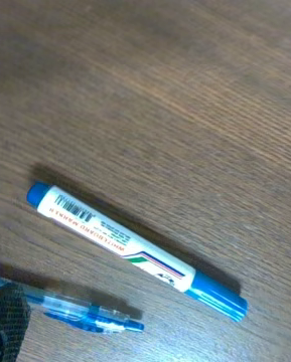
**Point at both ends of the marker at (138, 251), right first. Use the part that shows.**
(245, 313) and (30, 188)

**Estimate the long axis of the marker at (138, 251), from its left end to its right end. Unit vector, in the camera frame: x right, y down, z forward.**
[0.84, 0.53, 0.07]

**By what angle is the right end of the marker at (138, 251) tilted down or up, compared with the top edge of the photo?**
30 degrees down.

